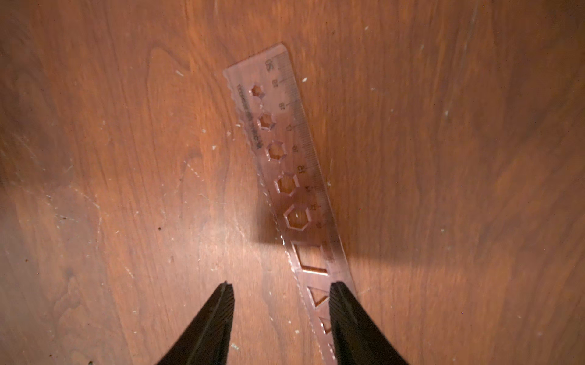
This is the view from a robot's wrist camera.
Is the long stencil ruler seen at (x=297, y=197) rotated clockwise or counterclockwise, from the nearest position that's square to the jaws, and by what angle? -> Counterclockwise by 16 degrees
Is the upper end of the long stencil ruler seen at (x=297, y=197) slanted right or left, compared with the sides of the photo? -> Left
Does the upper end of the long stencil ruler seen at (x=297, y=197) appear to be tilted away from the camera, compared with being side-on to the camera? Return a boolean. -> False
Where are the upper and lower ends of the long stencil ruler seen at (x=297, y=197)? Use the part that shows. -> (x=261, y=50) and (x=339, y=363)
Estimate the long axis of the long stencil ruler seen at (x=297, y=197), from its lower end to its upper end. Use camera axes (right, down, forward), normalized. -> [-0.25, -0.94, -0.23]
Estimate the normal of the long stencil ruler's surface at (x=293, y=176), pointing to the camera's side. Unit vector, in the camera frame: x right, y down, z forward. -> [-0.09, 0.26, -0.96]
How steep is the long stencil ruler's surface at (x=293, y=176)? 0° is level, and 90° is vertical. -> 0 degrees
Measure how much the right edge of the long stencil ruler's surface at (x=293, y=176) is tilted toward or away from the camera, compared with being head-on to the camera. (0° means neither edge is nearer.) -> Toward by 5 degrees
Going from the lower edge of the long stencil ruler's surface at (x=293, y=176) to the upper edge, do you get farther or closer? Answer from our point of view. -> Closer
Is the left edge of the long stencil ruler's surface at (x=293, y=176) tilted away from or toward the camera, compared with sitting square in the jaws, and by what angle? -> Away by 7 degrees
